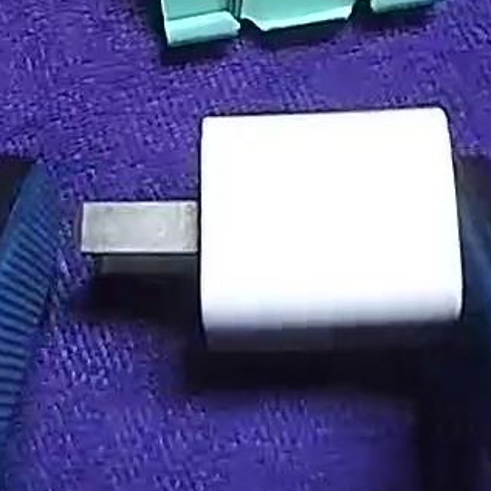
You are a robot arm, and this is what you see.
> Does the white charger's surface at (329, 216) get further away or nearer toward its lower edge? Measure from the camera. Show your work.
Normal (right, down, forward): [-0.08, -0.30, -0.95]
Result: Nearer
